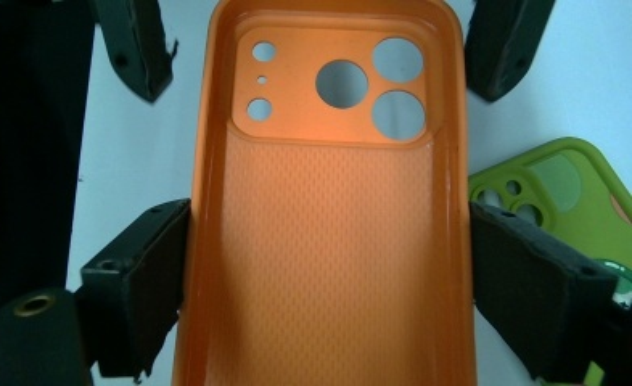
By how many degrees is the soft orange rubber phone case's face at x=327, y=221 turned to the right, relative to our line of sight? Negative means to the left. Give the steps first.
Normal (right, down, forward): (0.07, -0.18, -0.98)
Result: 6
